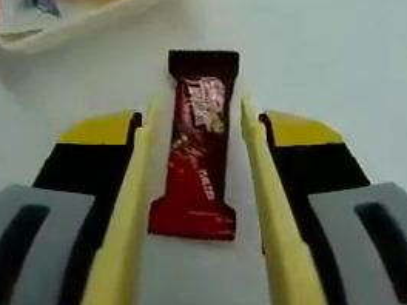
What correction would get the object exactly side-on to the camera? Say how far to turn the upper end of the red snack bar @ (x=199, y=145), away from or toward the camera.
turn it 15° toward the camera
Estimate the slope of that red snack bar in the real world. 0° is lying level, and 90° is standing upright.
2°
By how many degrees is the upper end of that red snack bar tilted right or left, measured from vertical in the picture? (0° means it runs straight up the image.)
5° right
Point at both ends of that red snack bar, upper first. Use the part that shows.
(x=207, y=50) and (x=191, y=238)
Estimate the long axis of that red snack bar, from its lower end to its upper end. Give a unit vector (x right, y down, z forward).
x=0.07, y=-0.97, z=0.21
